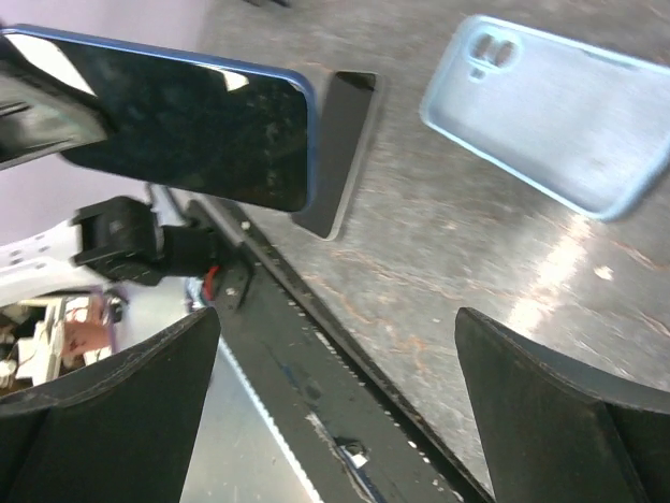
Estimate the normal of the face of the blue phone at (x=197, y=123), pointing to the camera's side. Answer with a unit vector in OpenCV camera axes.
[-0.25, 0.64, -0.72]

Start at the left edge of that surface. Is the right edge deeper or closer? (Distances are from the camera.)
Closer.

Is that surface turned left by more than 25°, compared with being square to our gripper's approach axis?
No.

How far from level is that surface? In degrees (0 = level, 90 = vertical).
51°.

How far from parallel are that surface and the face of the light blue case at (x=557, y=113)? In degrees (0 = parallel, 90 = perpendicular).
51°.

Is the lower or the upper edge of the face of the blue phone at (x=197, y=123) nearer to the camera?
The upper edge.

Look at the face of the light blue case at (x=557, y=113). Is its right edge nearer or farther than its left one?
Nearer.

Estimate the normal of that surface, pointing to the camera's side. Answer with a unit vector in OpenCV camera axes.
[-0.74, -0.07, -0.67]

